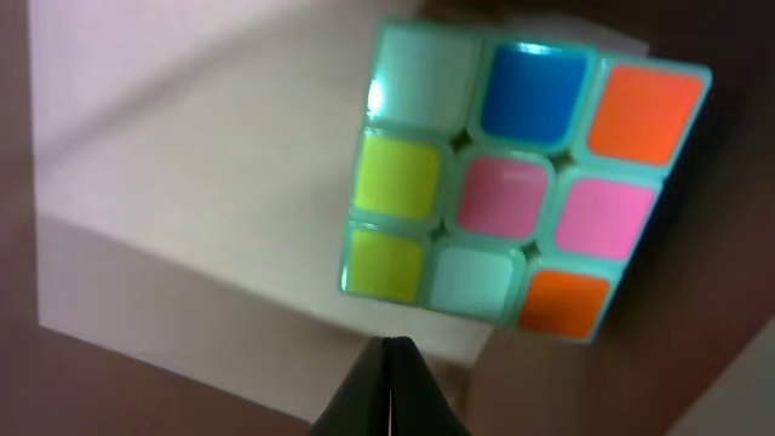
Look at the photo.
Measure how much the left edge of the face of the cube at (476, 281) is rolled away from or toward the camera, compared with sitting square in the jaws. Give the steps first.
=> Normal (right, down, forward): [-0.10, 0.38, -0.92]
Line between the fingertips: [1.00, 0.01, 0.00]
Result: 6° away from the camera
